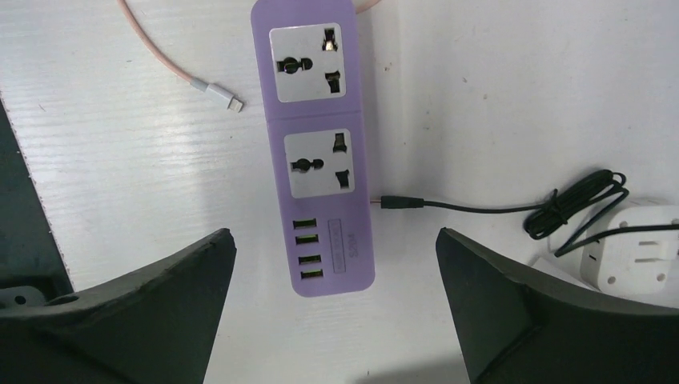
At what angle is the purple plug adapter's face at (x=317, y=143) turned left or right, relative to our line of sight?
right by 2 degrees
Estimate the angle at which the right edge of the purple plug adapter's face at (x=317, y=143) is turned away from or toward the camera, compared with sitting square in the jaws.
away by 6 degrees
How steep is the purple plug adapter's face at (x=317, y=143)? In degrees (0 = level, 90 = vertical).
2 degrees
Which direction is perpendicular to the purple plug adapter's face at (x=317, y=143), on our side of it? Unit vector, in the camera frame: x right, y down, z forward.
(0.10, 0.27, -0.96)
